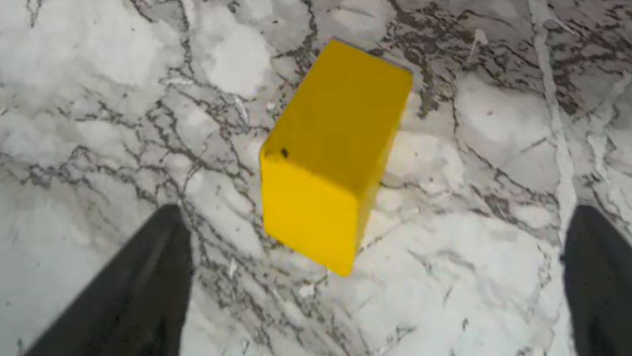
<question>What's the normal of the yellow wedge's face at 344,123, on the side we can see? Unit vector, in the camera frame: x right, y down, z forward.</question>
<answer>x=-0.02, y=-0.49, z=-0.87</answer>
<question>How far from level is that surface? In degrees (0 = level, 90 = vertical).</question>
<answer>44 degrees</answer>
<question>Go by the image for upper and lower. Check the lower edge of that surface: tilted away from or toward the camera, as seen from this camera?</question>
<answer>Toward the camera</answer>
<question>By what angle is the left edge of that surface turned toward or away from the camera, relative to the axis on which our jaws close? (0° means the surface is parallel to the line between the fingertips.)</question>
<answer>3 degrees toward the camera</answer>
